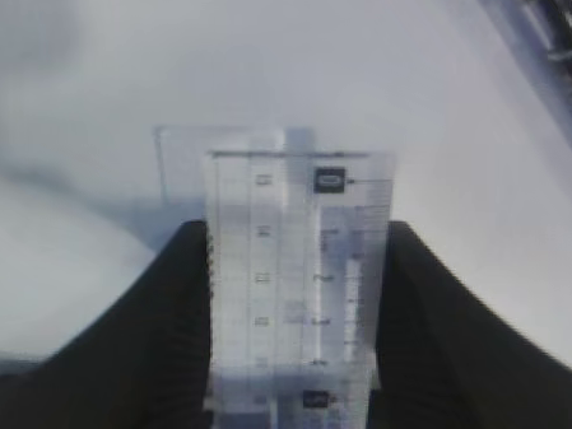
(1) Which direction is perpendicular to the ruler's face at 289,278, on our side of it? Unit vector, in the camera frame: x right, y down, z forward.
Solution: [0.03, 0.47, -0.88]
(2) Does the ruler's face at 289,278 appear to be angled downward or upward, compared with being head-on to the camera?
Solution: down
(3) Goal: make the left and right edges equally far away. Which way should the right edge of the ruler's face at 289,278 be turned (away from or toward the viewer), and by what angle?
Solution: turn it 2 degrees toward the viewer
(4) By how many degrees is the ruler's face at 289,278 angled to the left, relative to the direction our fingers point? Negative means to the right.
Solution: -2
